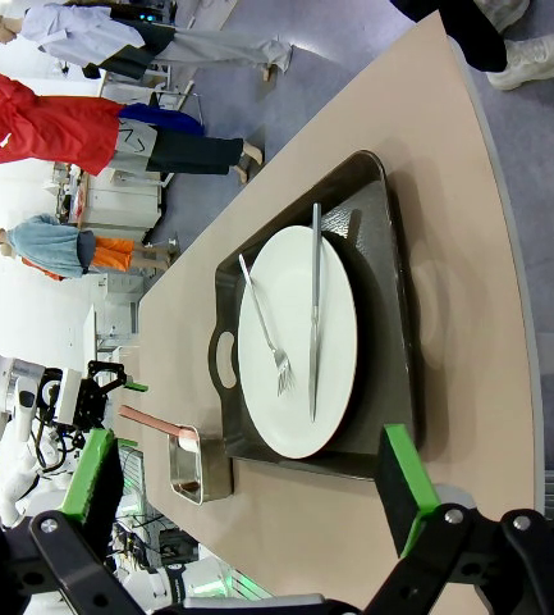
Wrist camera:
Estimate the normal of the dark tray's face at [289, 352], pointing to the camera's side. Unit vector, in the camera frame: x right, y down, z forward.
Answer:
[-0.84, -0.06, -0.54]
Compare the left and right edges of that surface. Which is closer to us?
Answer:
the right edge
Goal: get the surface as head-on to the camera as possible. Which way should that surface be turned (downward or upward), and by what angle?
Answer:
turn it 1 deg downward
